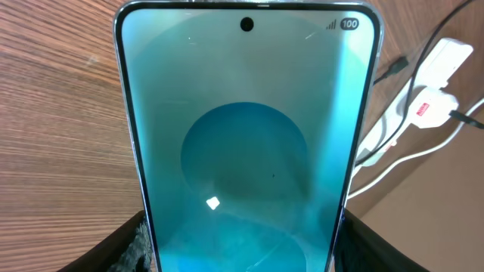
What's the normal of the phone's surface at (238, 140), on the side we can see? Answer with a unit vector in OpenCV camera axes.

(0.01, 0.35, -0.94)

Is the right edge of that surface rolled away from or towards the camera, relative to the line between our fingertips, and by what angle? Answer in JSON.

{"direction": "away", "degrees": 1}

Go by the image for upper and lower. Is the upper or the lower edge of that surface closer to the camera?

The upper edge.

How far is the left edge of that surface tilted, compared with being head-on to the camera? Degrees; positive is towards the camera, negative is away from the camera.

0

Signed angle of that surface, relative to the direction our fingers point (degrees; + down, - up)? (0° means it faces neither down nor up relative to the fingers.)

-6

